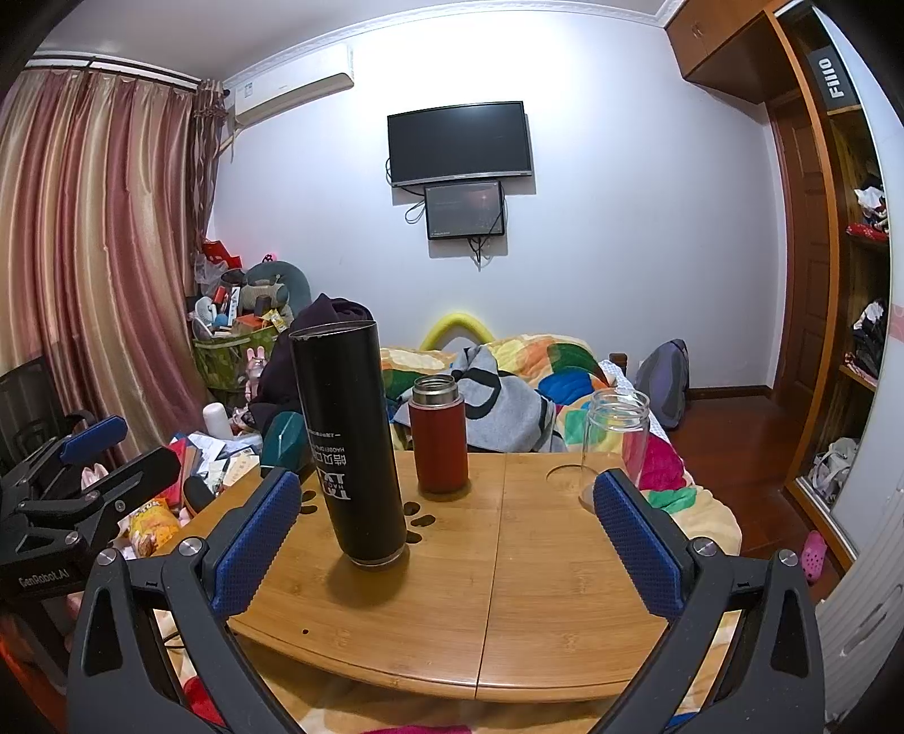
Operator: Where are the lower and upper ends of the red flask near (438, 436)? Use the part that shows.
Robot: (445, 496) and (432, 376)
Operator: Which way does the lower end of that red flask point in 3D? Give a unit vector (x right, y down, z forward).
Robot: x=0.09, y=0.97, z=0.24
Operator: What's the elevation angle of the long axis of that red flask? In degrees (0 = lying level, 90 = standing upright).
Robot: 87°
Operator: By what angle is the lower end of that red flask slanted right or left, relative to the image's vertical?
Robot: 6° right
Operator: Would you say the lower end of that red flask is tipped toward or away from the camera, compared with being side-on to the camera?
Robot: Away from the camera
